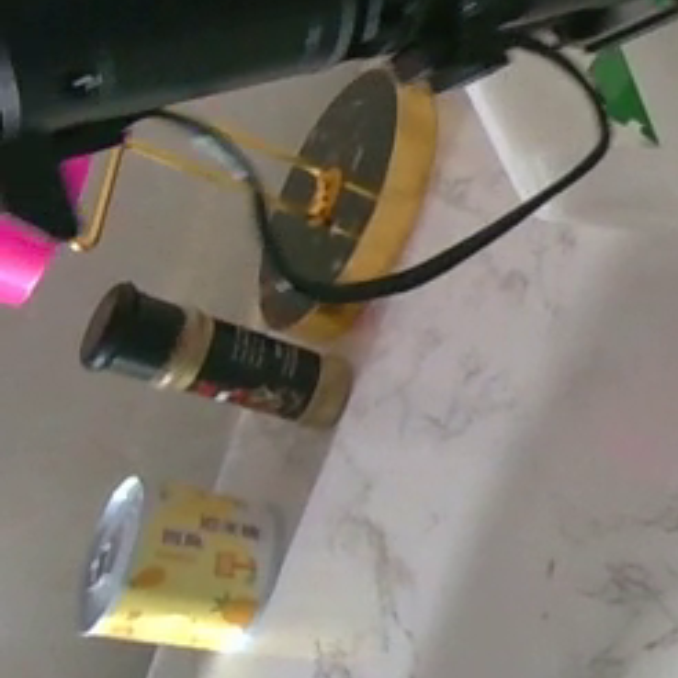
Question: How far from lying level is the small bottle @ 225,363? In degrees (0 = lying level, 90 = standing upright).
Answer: 87°

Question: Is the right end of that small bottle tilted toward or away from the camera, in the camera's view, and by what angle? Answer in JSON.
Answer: {"direction": "away", "degrees": 17}

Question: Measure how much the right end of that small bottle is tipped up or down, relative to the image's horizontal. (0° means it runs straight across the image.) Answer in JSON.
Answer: {"direction": "down", "degrees": 17}

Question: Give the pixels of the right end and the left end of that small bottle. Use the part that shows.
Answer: 345,401 and 91,321

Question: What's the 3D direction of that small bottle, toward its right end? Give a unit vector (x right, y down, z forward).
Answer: [0.87, 0.34, 0.35]

